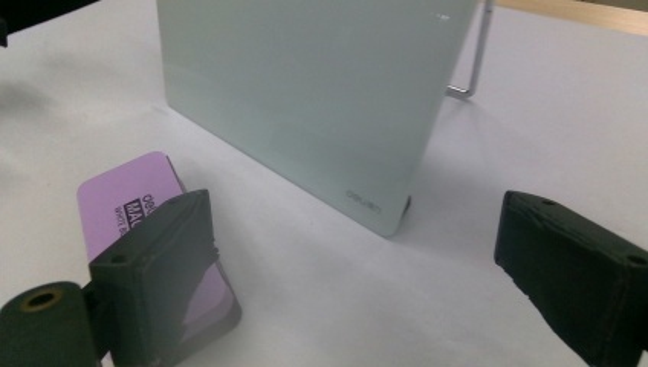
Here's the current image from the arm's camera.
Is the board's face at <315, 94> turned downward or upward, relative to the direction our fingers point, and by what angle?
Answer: Down by 10 degrees
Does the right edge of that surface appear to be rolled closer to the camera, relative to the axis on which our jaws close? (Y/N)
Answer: Y
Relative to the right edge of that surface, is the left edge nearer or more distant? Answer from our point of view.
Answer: More distant
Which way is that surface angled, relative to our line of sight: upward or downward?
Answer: Down
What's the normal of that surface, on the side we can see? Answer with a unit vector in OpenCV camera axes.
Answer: (-0.62, 0.36, -0.70)
